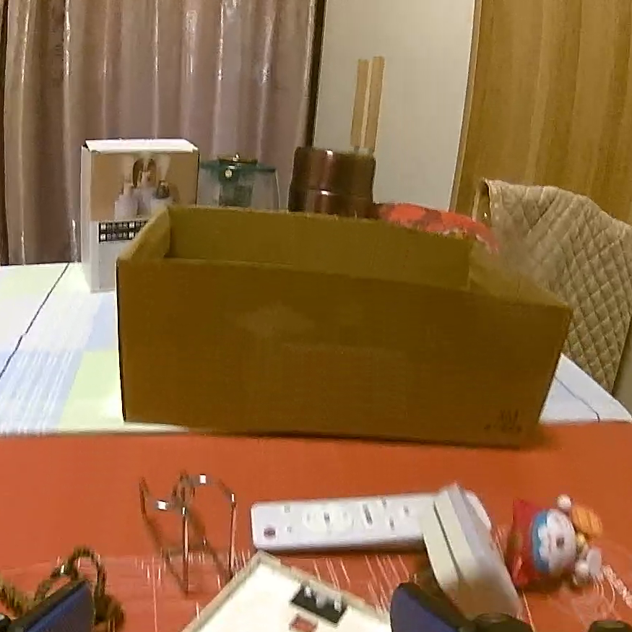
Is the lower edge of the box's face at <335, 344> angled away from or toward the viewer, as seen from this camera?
Away
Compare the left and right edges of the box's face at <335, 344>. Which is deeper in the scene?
Right
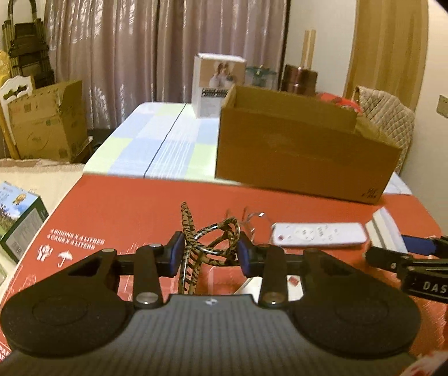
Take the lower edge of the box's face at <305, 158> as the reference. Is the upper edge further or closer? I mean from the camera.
Closer
